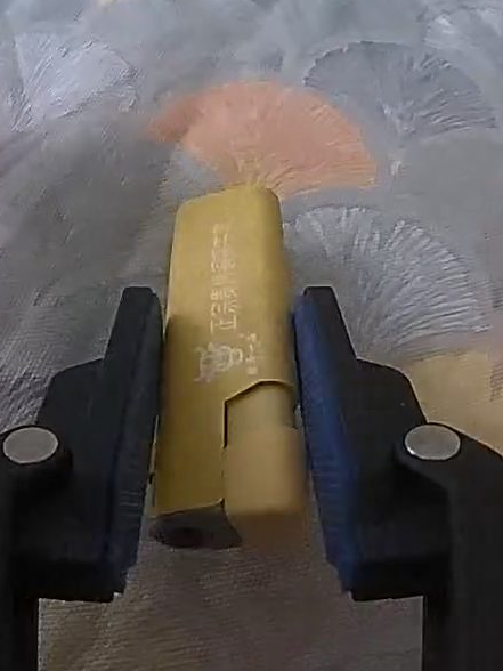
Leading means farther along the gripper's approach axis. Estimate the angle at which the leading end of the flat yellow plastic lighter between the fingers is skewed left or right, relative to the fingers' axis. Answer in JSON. {"direction": "right", "degrees": 1}
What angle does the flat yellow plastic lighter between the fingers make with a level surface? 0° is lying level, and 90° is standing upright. 16°
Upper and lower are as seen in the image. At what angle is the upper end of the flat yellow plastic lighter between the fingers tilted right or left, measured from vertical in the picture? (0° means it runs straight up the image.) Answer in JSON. {"direction": "none", "degrees": 0}
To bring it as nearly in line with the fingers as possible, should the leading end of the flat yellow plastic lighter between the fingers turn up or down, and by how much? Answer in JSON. {"turn": "down", "degrees": 16}
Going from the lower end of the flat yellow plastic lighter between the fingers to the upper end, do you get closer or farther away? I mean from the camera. Farther away
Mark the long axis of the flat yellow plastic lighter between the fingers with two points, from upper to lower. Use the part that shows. column 227, row 184 and column 227, row 547
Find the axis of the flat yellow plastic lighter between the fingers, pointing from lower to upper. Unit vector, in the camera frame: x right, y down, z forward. [-0.03, -0.74, 0.67]
